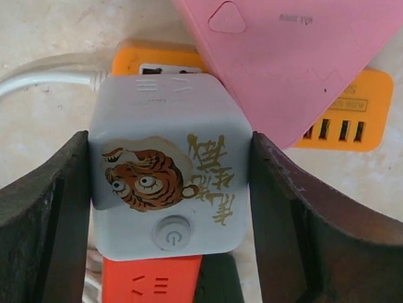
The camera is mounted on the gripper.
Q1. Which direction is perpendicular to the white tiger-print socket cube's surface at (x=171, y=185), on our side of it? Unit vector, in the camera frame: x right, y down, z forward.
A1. (0.16, 0.43, -0.89)

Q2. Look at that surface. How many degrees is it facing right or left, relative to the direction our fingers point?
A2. Right by 8°

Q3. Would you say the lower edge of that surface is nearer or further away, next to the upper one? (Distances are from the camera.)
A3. Further away

